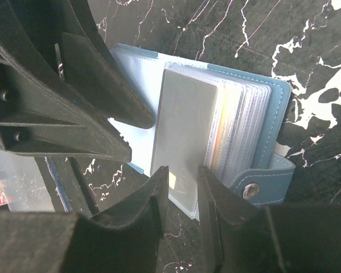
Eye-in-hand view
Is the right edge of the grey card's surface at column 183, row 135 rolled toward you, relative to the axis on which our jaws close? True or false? true
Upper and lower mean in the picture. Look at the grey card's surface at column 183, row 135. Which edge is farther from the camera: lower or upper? the lower edge
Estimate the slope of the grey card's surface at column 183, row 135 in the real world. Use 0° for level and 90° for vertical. 7 degrees
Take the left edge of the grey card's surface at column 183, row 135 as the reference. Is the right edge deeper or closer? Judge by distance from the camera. closer
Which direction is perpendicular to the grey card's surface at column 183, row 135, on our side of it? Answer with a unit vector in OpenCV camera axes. x=-0.79, y=0.13, z=-0.61
